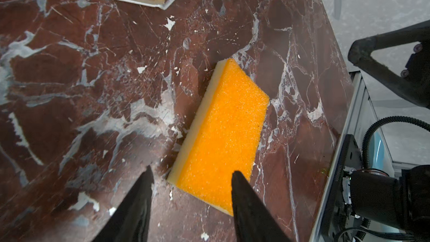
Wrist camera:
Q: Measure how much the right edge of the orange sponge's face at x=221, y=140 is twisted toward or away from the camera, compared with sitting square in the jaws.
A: away by 33 degrees
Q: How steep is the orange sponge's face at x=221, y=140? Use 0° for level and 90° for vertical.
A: 1 degree
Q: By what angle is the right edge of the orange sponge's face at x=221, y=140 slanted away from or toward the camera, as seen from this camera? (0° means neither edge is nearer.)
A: away by 43 degrees
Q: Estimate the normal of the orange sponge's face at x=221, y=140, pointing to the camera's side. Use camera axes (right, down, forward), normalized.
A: [0.66, 0.01, -0.76]
